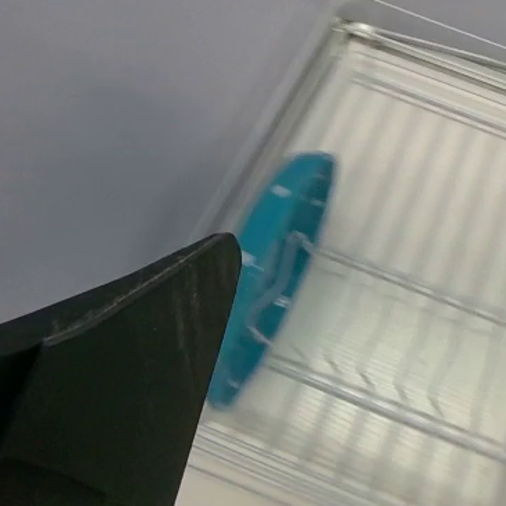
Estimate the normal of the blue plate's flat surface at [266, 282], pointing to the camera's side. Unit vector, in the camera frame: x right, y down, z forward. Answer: x=0.88, y=0.39, z=-0.28
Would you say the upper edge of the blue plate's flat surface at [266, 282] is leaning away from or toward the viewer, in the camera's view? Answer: Toward the viewer.
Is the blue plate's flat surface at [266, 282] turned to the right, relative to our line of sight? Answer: Yes.
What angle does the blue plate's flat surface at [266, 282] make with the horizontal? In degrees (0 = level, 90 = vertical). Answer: 90°.
